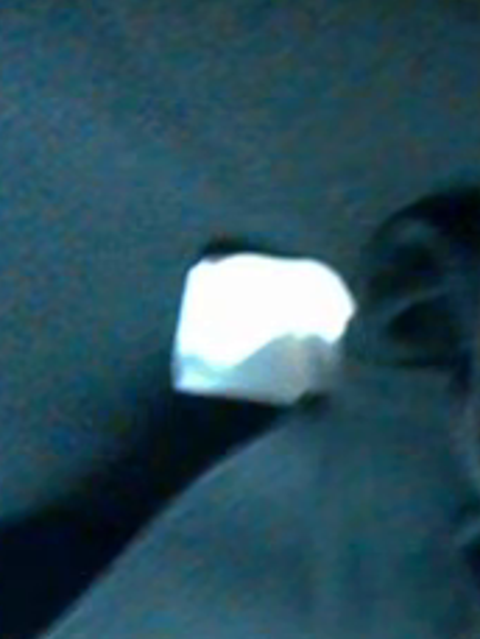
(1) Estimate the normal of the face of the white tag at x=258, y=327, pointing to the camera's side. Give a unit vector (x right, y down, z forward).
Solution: x=-0.18, y=0.55, z=-0.82
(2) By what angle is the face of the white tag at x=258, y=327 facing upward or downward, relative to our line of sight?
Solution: 34 degrees down
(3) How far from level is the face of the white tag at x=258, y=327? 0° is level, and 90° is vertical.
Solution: 4 degrees
